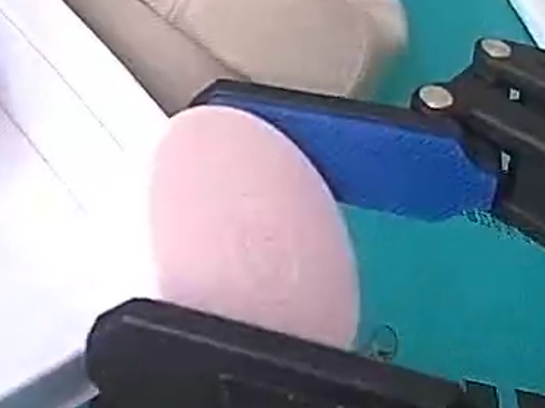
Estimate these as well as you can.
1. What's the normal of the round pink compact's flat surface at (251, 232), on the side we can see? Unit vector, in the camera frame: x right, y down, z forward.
[0.66, -0.38, -0.65]
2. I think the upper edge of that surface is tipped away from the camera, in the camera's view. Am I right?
yes
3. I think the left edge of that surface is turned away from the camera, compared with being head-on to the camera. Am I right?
no
